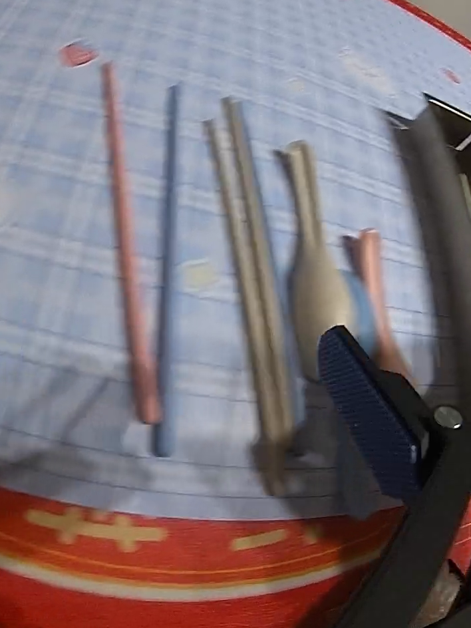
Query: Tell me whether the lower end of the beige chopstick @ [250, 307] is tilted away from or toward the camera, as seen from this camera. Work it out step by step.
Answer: Ends: lower [279, 495]; upper [210, 120]
Axis, upper to lower (right, down, forward): [0.17, 0.97, -0.20]
Result: Toward.
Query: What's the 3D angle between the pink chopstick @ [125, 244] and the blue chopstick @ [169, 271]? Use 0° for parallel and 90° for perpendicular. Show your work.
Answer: Ends: upper [107, 62]; lower [147, 424]
Axis, lower to upper (right, down, forward): [-0.19, -0.96, 0.19]
Other ends: upper [173, 84]; lower [163, 456]
Other axis, lower to upper: [-0.03, -0.97, 0.26]
Result: 10 deg.
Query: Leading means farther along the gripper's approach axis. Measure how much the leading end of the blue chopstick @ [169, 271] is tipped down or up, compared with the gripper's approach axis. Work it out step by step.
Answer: Ends: upper [173, 84]; lower [163, 456]
Axis, lower to upper (right, down, forward): [-0.03, -0.97, 0.26]
Fingers: [-0.19, -0.48, 0.86]
Result: Up by 47 deg.
